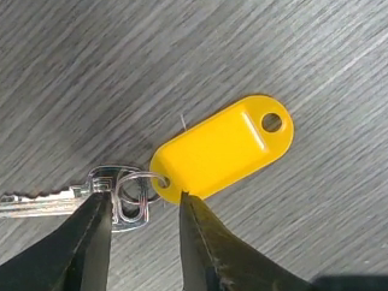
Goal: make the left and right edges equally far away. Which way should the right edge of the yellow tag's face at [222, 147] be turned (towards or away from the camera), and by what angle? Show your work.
Normal (right, down, forward): x=0.03, y=0.25, z=-0.97
Result: turn it 5 degrees towards the camera
